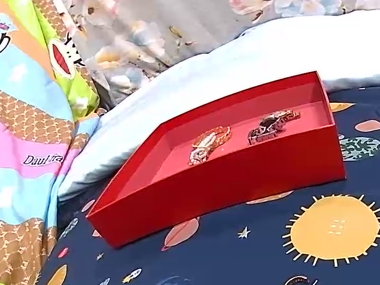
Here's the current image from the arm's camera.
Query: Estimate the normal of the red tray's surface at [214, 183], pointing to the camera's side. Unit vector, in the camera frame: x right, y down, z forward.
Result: x=-0.22, y=0.44, z=-0.87
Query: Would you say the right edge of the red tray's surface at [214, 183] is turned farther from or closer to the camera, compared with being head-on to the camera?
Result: Closer to the camera
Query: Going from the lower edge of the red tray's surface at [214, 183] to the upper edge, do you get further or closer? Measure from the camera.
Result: Closer
